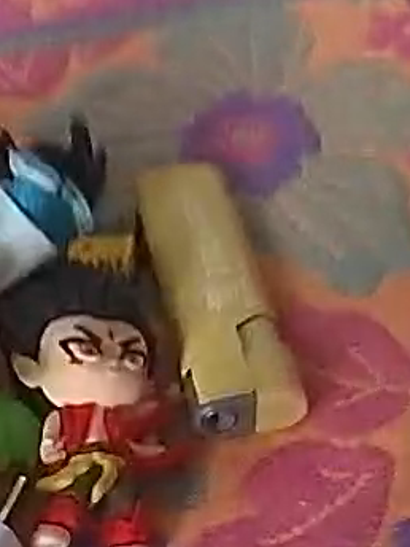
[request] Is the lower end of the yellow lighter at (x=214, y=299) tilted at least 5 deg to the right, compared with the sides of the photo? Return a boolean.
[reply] True
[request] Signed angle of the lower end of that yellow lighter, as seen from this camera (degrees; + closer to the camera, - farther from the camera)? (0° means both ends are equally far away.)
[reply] 45
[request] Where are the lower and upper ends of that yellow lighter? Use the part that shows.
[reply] (x=250, y=439) and (x=174, y=161)
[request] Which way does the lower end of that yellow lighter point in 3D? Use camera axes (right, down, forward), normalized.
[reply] x=0.18, y=0.68, z=-0.71
